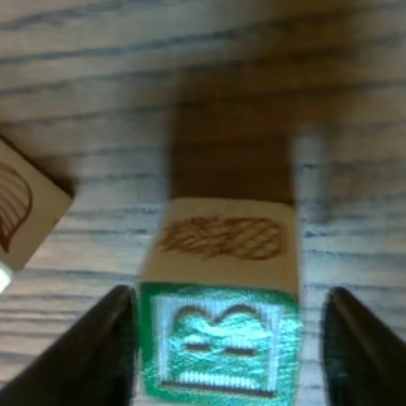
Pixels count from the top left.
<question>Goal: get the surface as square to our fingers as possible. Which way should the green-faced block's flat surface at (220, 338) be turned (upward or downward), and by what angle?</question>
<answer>Turn it 9° down</answer>
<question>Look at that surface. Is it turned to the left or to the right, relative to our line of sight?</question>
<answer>Left</answer>
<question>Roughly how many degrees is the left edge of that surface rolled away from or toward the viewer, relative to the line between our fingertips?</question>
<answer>6° away</answer>
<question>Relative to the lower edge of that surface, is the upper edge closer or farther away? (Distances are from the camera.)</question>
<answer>Closer</answer>
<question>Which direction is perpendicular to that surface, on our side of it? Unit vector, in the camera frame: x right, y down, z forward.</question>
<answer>[-0.16, 0.39, -0.91]</answer>
